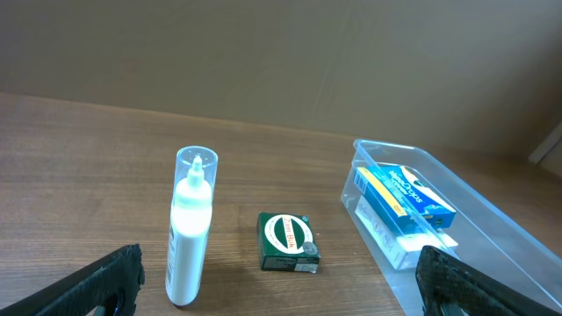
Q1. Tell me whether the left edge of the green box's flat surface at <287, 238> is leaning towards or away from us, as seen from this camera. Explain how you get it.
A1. Normal (right, down, forward): x=0.21, y=-0.80, z=-0.57
Result: towards

